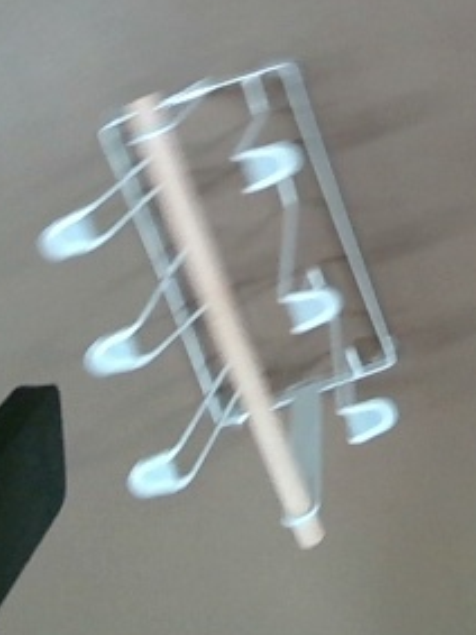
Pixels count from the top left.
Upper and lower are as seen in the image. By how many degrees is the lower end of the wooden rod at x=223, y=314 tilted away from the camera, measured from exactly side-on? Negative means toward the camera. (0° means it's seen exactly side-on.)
18
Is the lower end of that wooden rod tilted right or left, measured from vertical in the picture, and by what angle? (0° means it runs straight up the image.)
Right by 21 deg.
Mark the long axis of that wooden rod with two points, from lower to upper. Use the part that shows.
x=314, y=545 and x=140, y=99
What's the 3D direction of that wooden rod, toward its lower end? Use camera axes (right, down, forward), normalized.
(0.36, 0.89, 0.29)
